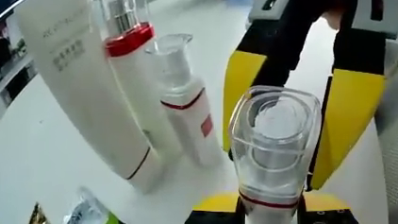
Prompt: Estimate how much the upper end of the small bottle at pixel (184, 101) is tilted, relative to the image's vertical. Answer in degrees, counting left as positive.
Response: 20

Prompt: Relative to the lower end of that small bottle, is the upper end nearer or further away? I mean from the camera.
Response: Nearer.

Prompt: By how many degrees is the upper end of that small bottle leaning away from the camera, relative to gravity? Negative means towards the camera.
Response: 7

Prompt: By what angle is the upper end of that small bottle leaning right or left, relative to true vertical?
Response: Left by 3 deg.

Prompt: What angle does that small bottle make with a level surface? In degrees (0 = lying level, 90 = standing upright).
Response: 83 deg.

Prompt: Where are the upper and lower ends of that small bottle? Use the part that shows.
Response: (163, 35) and (211, 165)

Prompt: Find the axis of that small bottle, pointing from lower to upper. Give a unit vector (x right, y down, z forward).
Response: x=-0.28, y=-0.79, z=-0.55

